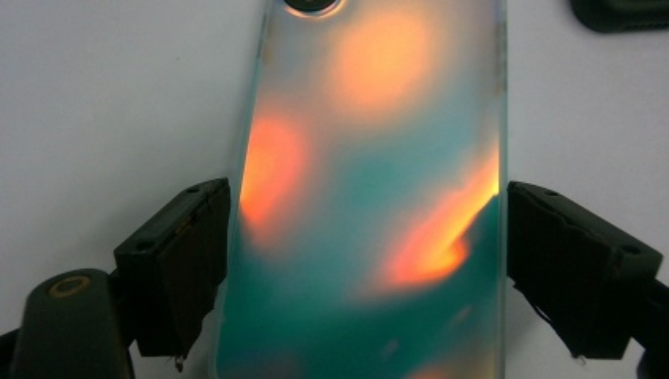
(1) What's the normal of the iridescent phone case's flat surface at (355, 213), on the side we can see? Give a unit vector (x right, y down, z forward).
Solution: (0.00, -0.19, -0.98)
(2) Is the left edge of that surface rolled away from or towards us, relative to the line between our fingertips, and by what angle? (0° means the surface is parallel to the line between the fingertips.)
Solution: 0 degrees.
